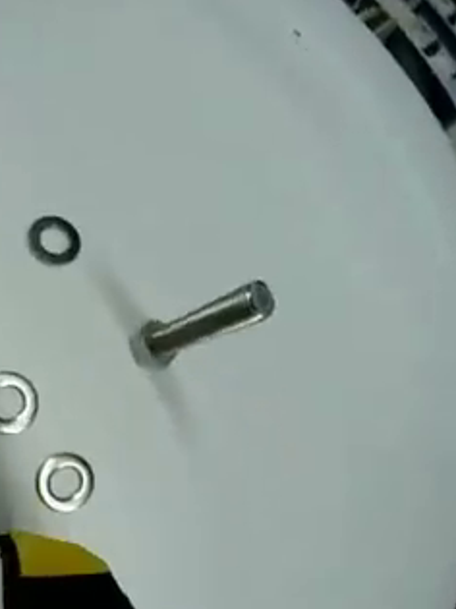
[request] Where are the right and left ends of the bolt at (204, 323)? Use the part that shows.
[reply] (271, 292) and (134, 352)
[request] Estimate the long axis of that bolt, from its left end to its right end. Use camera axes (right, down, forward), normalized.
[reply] x=0.60, y=-0.27, z=-0.75
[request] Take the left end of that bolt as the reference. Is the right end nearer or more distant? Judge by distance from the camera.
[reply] Nearer.
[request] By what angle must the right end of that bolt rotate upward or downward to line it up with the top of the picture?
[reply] Turn it down by 24°.
